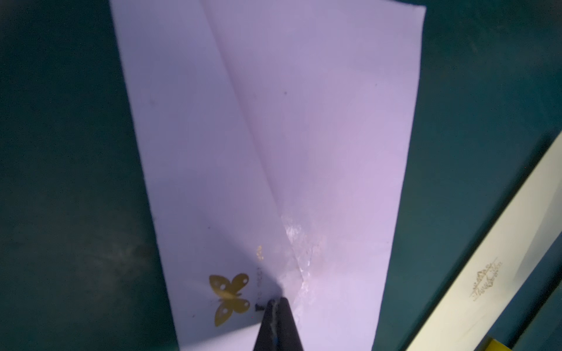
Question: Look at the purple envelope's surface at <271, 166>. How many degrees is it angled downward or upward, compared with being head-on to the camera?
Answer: down by 10°

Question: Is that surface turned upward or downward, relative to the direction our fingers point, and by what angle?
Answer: up by 11°

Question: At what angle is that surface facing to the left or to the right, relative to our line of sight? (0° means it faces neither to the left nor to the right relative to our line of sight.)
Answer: right by 17°

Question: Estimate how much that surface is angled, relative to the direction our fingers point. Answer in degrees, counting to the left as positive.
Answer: -19

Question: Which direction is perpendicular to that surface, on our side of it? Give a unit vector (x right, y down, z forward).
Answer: x=0.34, y=0.20, z=-0.92

